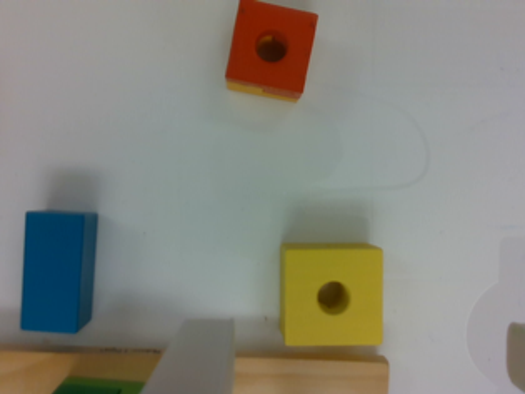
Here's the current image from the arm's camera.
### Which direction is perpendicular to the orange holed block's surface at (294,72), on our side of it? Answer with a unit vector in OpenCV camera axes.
x=0.01, y=0.02, z=-1.00

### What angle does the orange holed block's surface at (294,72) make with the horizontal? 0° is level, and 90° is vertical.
1 deg.

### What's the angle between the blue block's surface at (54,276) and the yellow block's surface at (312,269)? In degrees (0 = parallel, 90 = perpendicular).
1 deg.

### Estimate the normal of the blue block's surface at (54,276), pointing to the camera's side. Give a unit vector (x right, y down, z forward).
x=0.05, y=0.02, z=-1.00

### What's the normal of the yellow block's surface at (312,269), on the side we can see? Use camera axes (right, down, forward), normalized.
x=0.05, y=0.03, z=-1.00

